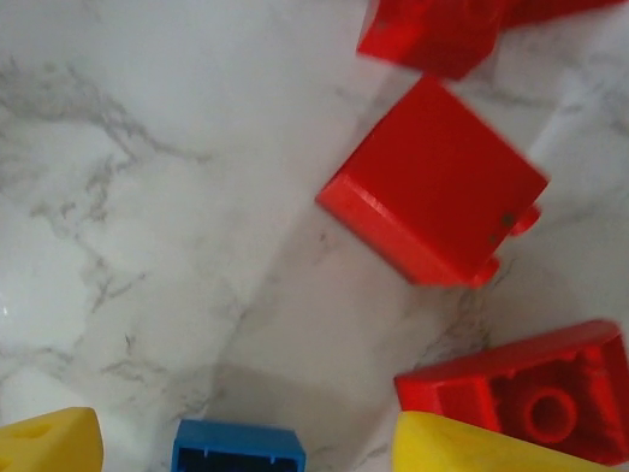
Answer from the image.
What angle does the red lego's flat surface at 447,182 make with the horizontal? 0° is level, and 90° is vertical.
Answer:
1 degree.
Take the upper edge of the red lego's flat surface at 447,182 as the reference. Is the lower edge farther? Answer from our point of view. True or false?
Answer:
False.
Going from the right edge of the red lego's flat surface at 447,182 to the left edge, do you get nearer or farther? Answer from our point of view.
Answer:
Nearer.
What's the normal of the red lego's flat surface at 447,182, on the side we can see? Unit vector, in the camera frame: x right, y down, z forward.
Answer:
x=0.20, y=-0.11, z=-0.97
